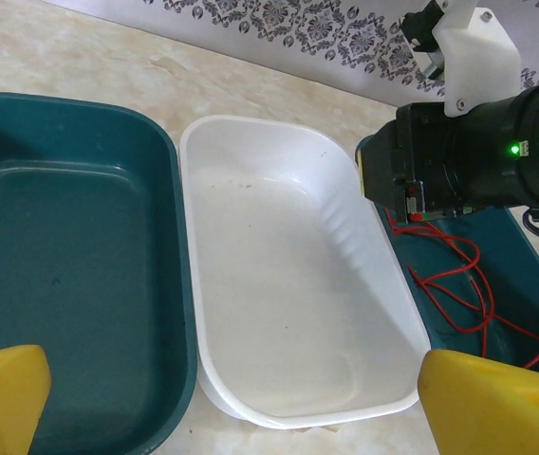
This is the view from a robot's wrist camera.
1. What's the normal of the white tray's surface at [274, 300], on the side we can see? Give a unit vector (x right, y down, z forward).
(0.35, -0.53, -0.77)
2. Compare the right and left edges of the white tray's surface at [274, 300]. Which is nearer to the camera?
Left
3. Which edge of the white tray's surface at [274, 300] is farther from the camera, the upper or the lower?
Upper
